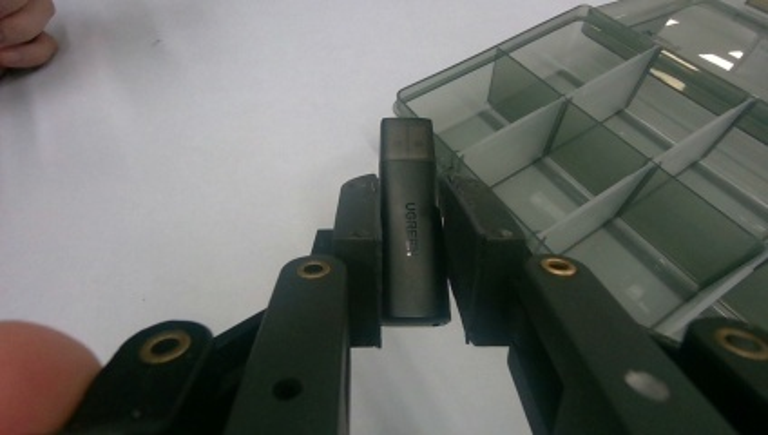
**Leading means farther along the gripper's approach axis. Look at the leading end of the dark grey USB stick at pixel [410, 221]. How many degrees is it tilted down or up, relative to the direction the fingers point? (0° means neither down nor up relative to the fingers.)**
up by 41 degrees

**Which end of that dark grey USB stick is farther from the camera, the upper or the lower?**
the upper end

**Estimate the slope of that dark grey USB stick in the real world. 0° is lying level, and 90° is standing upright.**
1 degree

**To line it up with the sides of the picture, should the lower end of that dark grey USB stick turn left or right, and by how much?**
turn it left by 4 degrees

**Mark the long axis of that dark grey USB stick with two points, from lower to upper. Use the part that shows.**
[417, 325] and [404, 117]

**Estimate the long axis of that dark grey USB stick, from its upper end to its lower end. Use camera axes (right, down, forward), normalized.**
[0.02, 0.86, -0.51]

